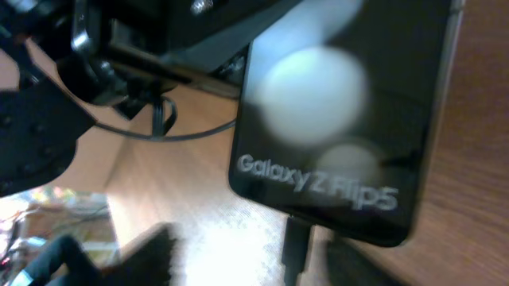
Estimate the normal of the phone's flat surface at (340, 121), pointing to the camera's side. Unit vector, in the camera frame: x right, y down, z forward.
x=-0.53, y=-0.04, z=-0.85
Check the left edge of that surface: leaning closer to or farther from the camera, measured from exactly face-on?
farther from the camera
